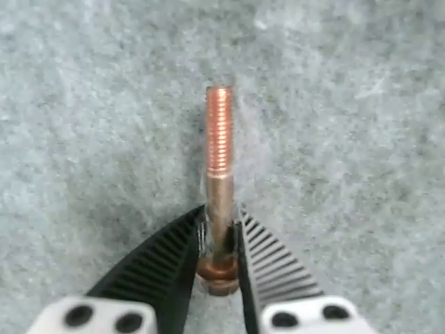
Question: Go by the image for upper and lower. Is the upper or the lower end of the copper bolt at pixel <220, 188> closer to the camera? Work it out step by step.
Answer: Ends: upper <220, 86>; lower <220, 295>
Axis, lower to upper (right, down, forward): x=0.00, y=-0.98, z=-0.20
Result: the upper end

